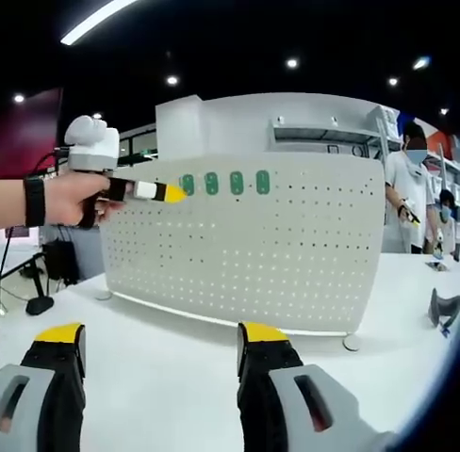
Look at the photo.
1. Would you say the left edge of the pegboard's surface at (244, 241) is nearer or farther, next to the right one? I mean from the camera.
Farther.
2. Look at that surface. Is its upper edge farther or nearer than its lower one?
Nearer.
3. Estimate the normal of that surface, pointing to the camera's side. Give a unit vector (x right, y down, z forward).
x=-0.22, y=0.16, z=-0.96
